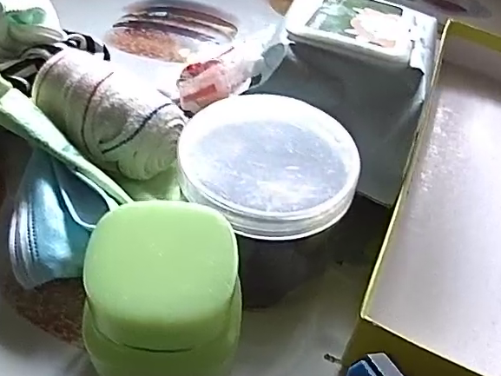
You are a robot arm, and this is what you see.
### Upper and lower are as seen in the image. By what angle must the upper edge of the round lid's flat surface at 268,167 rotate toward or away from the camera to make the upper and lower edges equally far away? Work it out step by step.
Normal (right, down, forward): (0.07, -0.68, -0.73)
Result: turn it toward the camera by 45 deg

